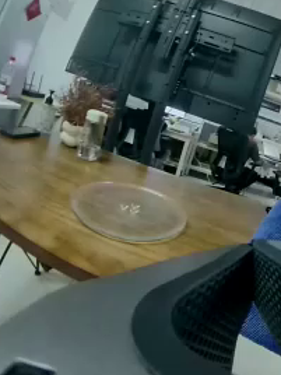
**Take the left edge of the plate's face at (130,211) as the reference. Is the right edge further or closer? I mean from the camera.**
Further

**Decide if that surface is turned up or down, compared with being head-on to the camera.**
Up

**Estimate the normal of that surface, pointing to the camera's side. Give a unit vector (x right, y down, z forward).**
x=0.20, y=-0.90, z=-0.38

